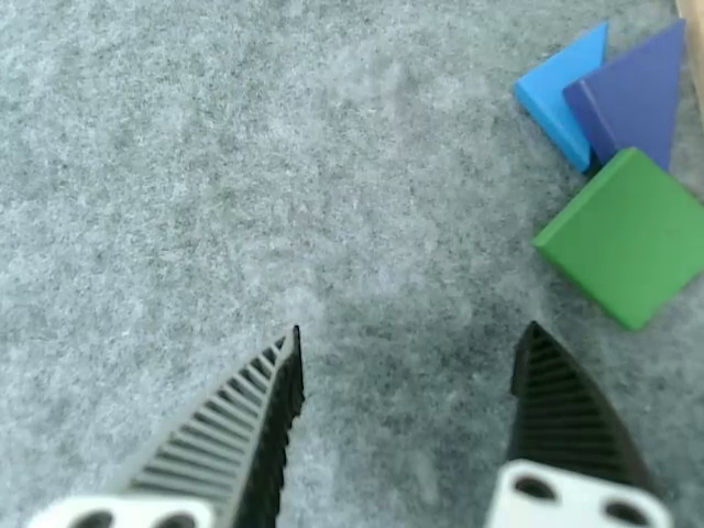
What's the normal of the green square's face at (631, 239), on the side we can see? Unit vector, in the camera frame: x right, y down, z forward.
(-0.20, -0.01, -0.98)
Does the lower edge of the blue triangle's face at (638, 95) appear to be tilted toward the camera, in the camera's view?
Yes.
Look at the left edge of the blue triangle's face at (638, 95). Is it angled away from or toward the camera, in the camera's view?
Toward.
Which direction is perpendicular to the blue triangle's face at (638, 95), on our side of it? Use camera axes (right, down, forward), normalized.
(0.10, -0.10, -0.99)
